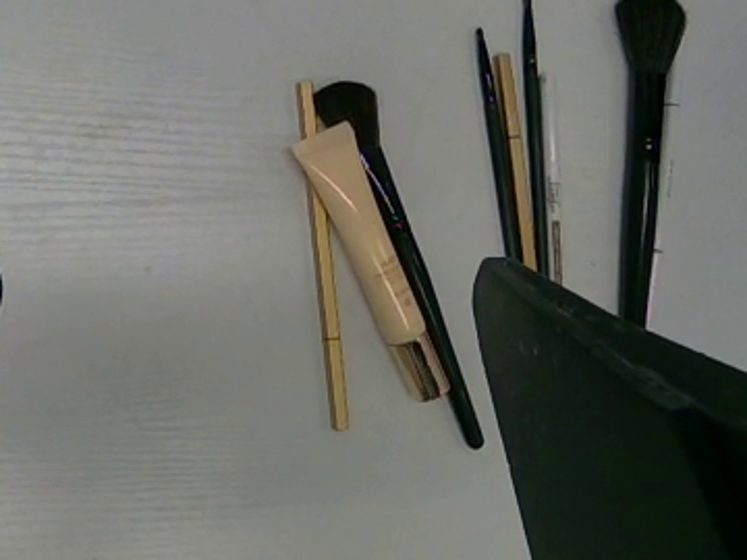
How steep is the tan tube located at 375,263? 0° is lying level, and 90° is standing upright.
2°

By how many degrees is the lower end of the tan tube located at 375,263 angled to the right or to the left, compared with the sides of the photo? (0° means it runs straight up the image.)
right by 23°

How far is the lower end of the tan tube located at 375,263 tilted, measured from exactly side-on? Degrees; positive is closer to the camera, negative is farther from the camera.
-11

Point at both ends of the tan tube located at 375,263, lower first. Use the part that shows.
433,398 and 318,133

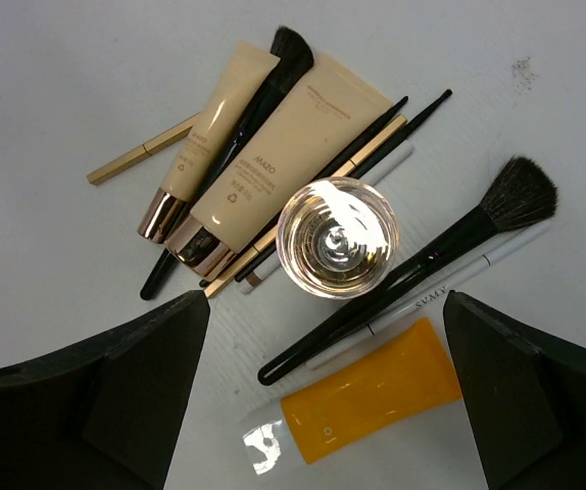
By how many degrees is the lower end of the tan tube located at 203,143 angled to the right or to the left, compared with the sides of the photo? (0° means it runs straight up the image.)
left by 31°

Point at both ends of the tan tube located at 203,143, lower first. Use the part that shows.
147,238 and 262,46

